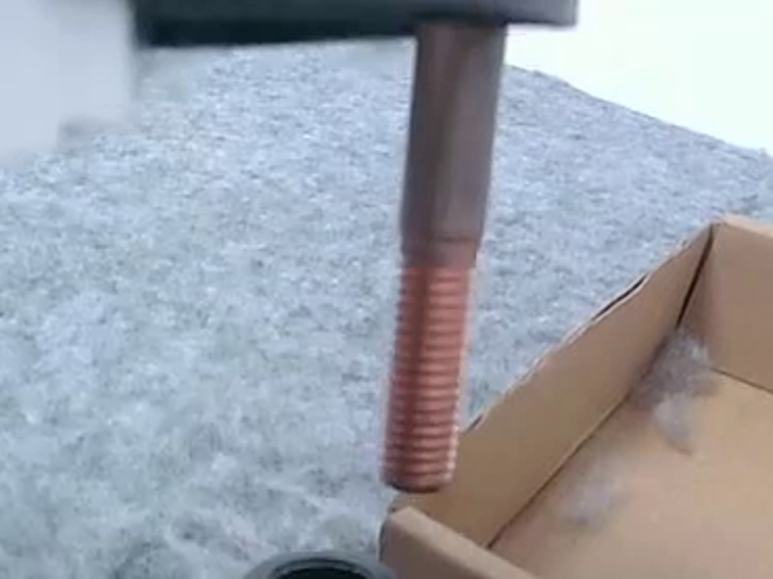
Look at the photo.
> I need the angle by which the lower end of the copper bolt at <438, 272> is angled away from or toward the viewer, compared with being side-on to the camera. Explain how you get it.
Ends: lower <416, 492>; upper <463, 23>
Axis, upper to lower (right, down, forward): x=-0.08, y=0.99, z=0.11
Result: Away by 5°.
